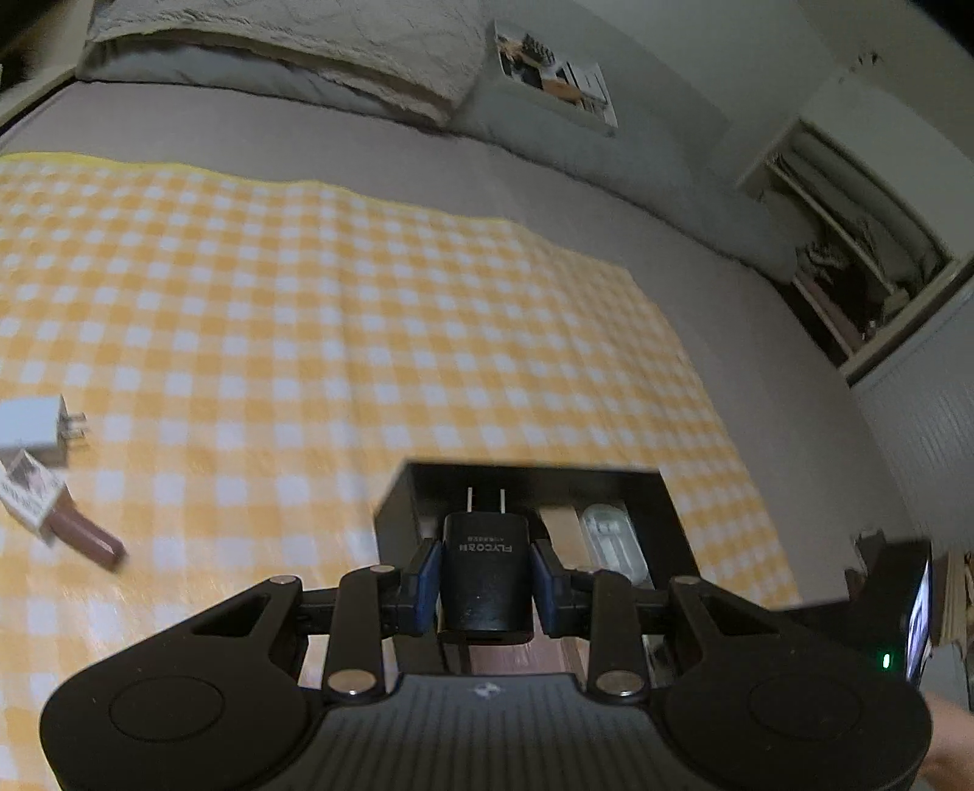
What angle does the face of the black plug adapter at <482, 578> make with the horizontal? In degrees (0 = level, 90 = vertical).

24°

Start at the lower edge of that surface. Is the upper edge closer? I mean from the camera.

No

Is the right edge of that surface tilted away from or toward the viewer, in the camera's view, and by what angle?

Away by 2°

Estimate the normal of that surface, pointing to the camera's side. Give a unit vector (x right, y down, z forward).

(0.04, -0.65, -0.76)

